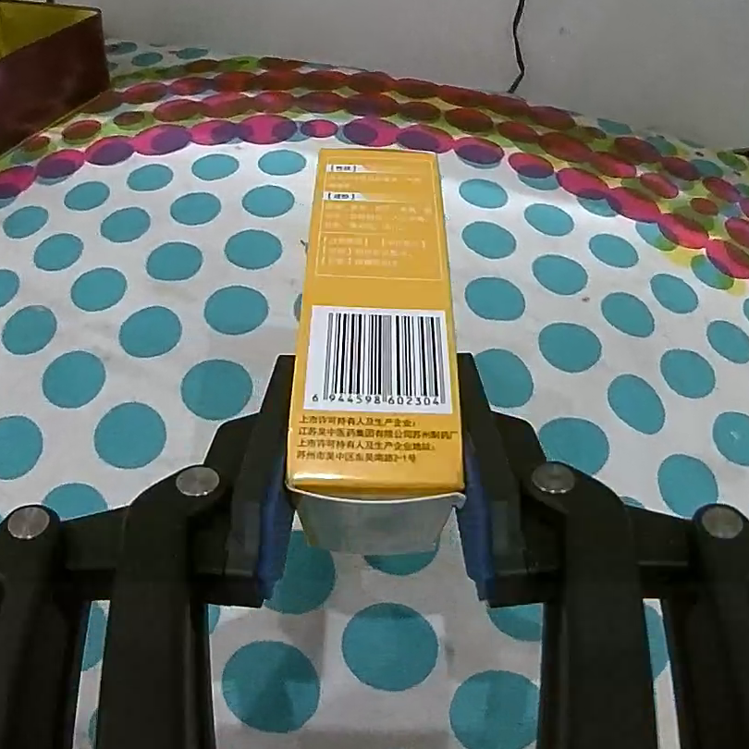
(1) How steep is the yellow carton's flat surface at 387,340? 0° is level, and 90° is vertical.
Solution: 9 degrees
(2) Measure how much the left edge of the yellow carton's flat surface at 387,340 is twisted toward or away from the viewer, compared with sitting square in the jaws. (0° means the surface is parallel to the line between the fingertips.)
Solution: toward the viewer by 6 degrees
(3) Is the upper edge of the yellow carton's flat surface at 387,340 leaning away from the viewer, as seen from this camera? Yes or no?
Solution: yes
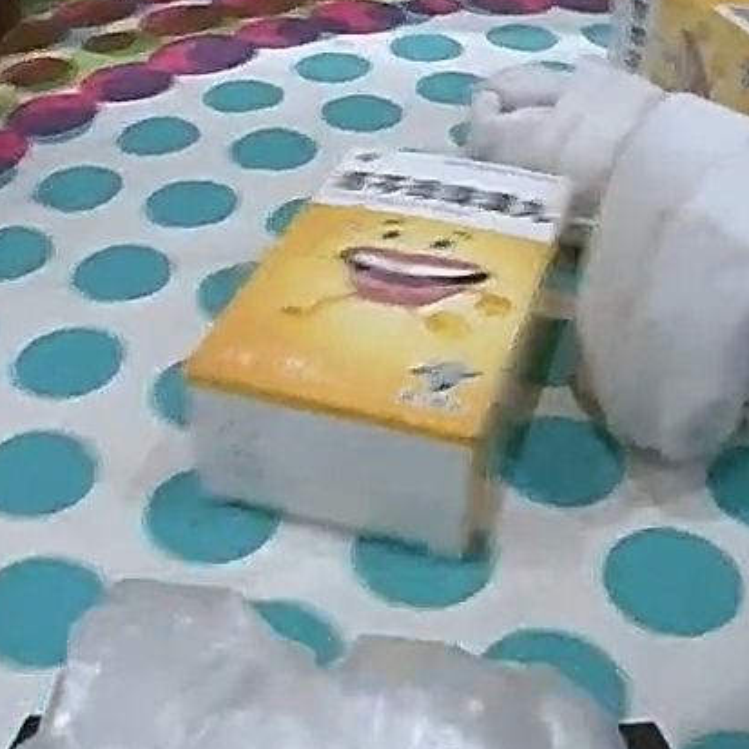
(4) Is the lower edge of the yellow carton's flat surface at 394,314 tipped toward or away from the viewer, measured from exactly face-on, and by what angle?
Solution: toward the viewer by 53 degrees
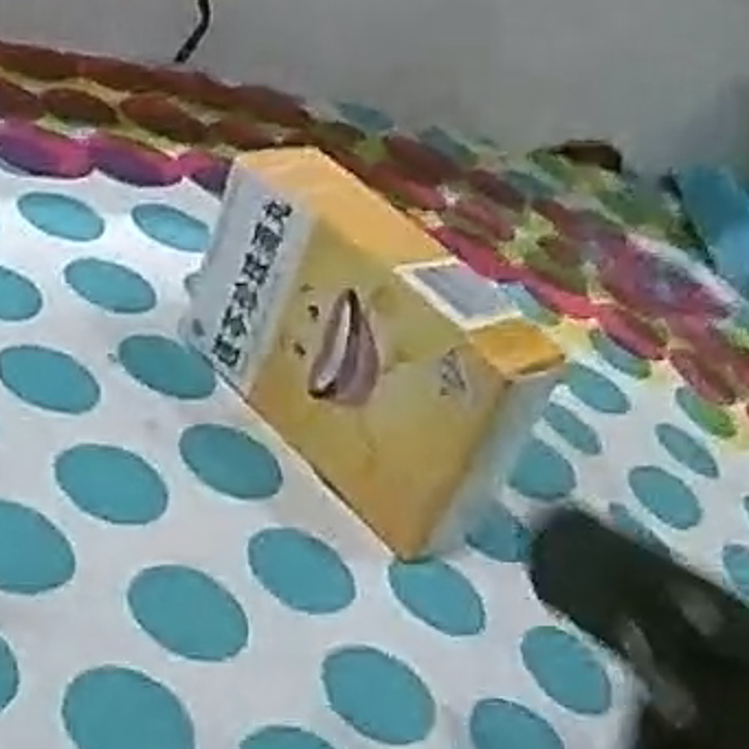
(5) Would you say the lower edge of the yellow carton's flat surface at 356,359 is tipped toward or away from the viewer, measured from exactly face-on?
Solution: away from the viewer
